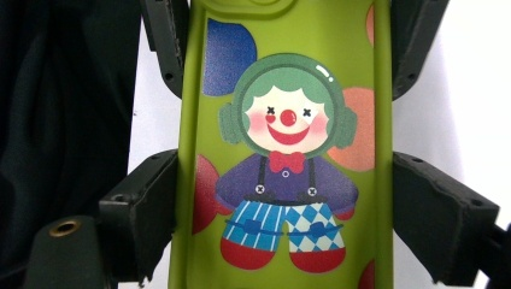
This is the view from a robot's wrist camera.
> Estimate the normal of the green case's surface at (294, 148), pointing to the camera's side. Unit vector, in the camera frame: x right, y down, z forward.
(0.00, -0.15, -0.99)
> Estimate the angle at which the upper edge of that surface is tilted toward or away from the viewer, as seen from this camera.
away by 8 degrees
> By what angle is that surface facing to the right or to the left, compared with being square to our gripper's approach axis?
left by 1 degree
